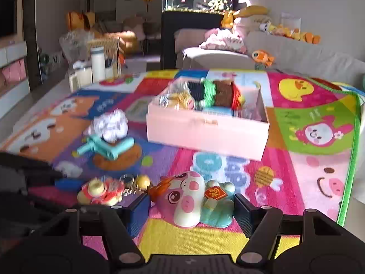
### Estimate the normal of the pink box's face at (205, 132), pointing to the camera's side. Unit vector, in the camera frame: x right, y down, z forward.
[-0.24, 0.46, -0.85]

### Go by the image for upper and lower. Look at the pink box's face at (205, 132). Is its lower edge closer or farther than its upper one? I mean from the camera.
farther

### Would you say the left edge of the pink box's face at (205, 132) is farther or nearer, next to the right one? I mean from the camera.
farther

